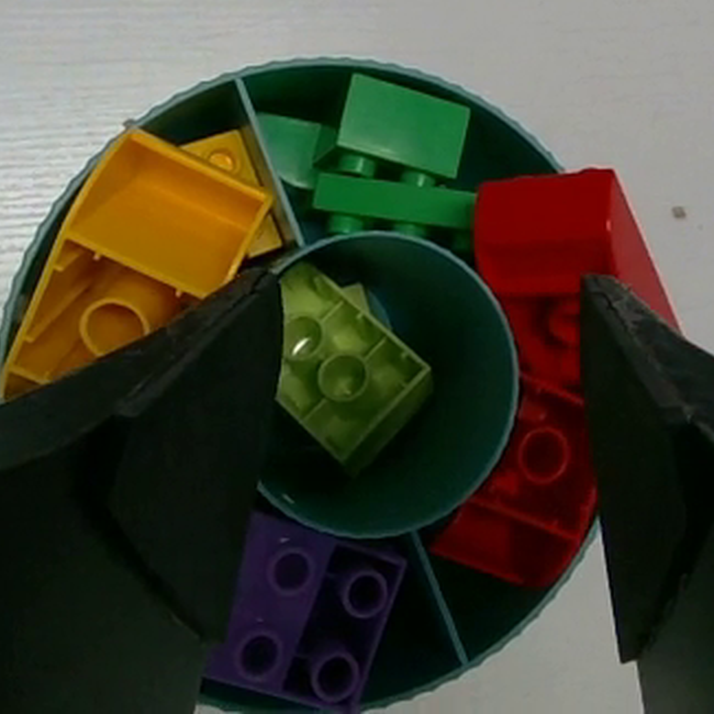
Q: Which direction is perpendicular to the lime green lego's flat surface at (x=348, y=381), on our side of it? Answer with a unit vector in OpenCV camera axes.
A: (0.25, 0.14, -0.96)
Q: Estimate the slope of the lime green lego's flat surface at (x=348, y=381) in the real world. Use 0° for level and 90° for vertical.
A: 5 deg
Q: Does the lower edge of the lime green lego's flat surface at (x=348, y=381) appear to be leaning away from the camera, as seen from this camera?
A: yes
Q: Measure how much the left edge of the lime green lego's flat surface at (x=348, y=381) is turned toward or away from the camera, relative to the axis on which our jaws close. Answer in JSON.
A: {"direction": "toward", "degrees": 22}
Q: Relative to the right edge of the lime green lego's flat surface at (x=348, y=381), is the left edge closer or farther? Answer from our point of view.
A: closer
